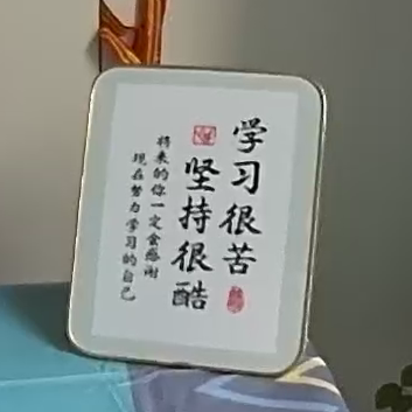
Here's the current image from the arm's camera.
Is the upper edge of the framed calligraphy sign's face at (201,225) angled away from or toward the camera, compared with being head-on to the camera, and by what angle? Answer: 5° away from the camera
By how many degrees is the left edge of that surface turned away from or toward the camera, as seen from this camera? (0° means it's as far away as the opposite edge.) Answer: 8° away from the camera
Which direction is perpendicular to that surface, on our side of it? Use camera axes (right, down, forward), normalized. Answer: x=-0.14, y=-0.11, z=-0.98
